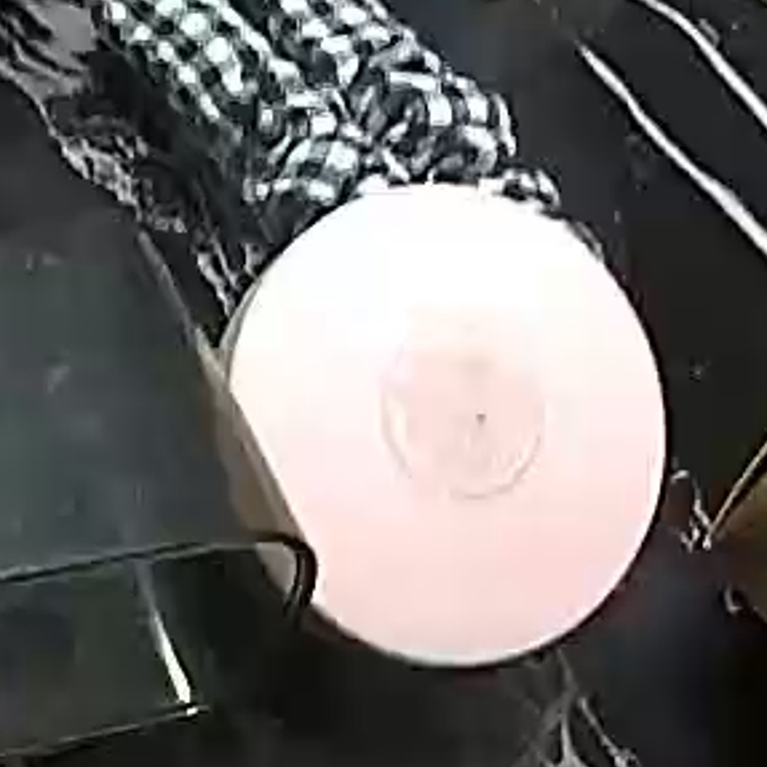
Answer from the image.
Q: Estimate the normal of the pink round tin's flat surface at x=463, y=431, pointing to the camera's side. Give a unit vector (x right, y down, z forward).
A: x=0.32, y=-0.21, z=-0.92
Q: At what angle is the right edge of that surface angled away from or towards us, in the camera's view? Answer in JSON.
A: {"direction": "away", "degrees": 22}
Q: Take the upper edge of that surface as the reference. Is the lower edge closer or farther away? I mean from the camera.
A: closer
